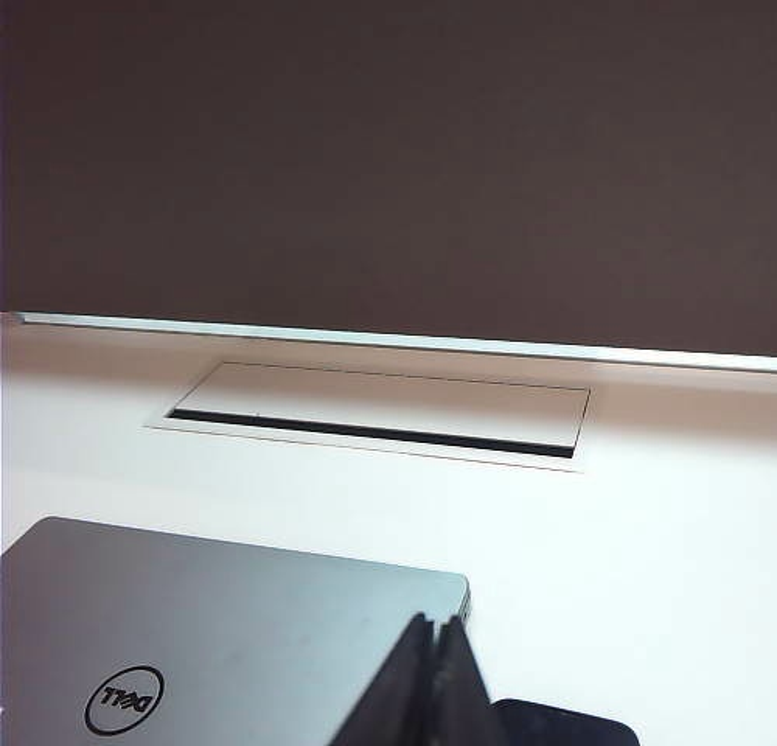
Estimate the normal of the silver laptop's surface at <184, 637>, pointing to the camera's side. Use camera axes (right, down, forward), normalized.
[-0.16, -0.84, -0.53]
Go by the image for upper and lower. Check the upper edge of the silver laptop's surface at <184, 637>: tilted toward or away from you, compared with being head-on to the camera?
Away.
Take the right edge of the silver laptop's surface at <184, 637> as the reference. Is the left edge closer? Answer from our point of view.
No.
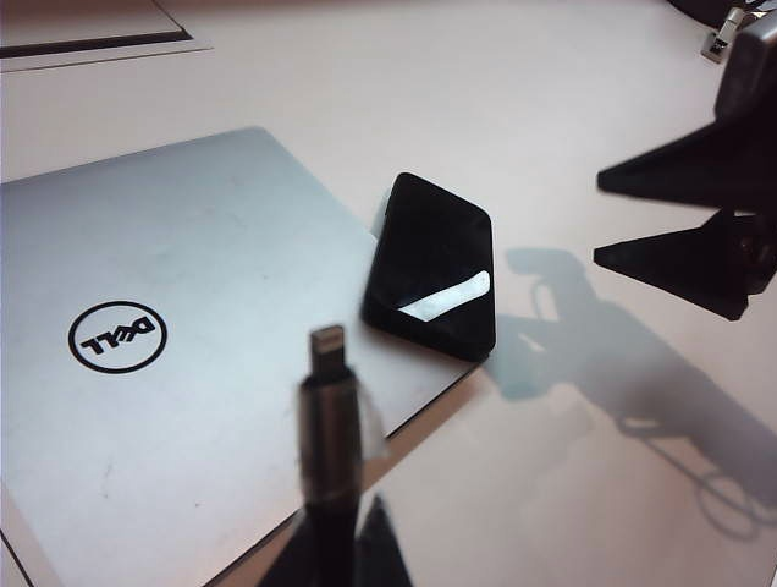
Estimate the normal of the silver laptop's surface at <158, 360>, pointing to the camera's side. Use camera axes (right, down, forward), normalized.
[0.31, -0.63, -0.71]
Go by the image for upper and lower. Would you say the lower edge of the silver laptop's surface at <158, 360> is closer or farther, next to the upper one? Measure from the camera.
Closer.
